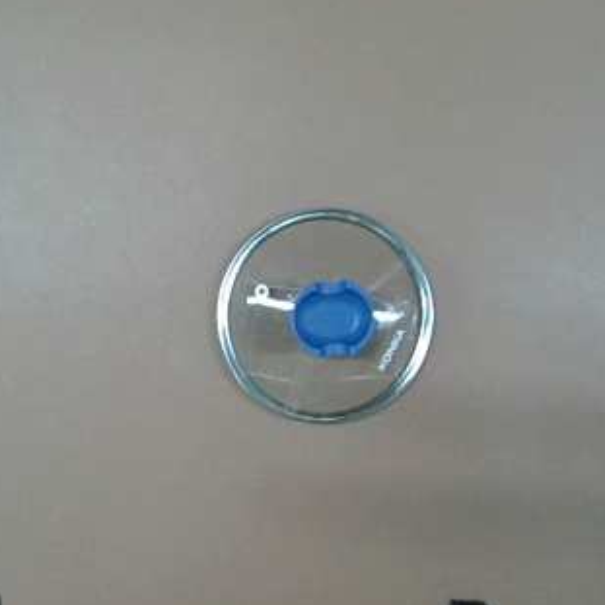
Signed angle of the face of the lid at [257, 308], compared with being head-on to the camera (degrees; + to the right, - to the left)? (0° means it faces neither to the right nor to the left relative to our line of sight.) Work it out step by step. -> Normal (right, down, forward): x=0.08, y=-0.01, z=-1.00
Result: 1
